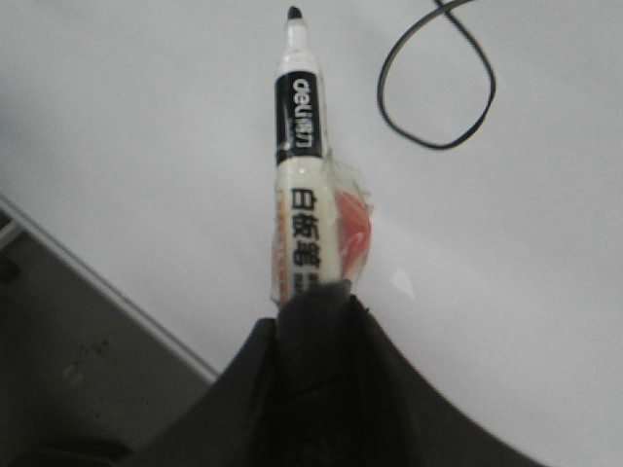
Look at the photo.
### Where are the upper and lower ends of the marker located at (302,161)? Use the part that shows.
(296,7) and (308,303)

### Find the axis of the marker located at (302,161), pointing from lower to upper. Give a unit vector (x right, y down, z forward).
[-0.04, -0.94, 0.34]

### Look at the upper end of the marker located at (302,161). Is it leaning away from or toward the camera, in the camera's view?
Away from the camera.

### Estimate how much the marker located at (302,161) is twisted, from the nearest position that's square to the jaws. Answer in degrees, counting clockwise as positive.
-2

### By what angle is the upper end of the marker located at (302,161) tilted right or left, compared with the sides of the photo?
2 degrees left.

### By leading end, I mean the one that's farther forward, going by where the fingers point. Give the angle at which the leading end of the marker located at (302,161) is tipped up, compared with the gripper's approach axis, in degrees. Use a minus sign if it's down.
49

